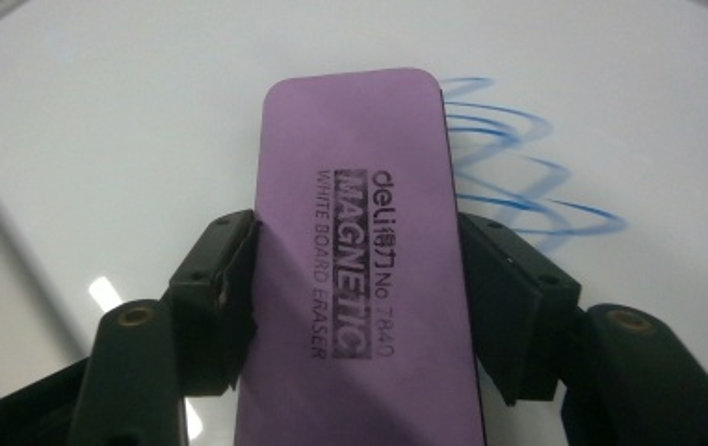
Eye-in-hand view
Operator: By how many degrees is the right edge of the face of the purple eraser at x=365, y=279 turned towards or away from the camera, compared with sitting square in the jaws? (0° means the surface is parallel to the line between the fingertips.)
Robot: Towards the camera by 9°
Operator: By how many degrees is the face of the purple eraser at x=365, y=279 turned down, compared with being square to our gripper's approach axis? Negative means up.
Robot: -37
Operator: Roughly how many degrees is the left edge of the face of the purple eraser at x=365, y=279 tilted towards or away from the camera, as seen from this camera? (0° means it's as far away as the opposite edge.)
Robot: Away from the camera by 1°
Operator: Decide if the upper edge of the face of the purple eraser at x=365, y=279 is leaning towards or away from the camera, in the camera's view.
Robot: Away from the camera
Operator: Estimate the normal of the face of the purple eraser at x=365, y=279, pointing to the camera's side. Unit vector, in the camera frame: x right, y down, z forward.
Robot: [-0.05, -0.32, -0.94]
